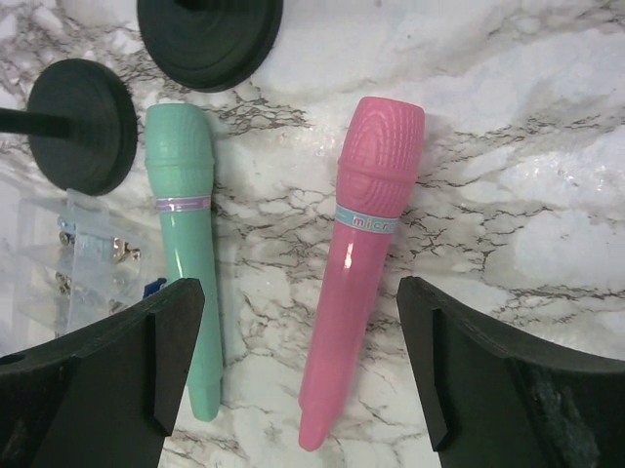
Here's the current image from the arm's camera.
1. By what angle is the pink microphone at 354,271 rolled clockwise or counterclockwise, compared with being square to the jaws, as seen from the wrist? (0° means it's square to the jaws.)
14° CW
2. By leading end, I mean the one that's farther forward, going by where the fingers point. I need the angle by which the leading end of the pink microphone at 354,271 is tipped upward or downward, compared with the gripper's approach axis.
58° up
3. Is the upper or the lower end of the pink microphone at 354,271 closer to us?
upper
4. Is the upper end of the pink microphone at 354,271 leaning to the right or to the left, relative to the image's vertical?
right
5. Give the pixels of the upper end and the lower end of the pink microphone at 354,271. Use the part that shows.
397,101 and 308,450
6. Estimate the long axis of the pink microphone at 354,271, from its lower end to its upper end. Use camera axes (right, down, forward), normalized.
(0.20, -0.93, -0.30)
